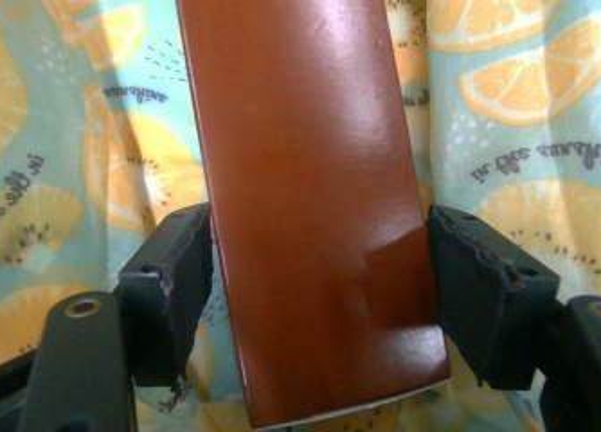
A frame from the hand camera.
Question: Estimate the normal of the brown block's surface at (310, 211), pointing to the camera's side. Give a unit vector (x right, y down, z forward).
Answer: x=0.07, y=-0.04, z=-1.00

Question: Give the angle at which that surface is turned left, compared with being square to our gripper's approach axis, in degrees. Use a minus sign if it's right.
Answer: 0

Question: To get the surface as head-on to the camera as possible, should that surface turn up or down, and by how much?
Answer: Turn it 3 degrees down.

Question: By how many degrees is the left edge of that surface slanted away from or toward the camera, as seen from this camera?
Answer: 5 degrees toward the camera.

